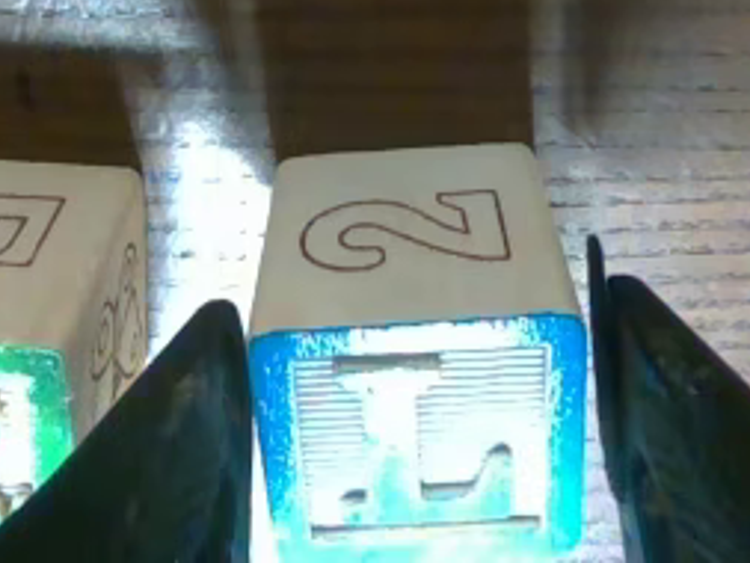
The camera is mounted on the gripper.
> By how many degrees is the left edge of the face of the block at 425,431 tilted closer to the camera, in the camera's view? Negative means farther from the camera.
4
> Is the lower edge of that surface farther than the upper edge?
yes
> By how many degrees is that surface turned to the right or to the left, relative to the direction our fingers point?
right by 2°
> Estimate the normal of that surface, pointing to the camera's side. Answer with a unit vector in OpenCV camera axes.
(0.01, 0.54, -0.84)
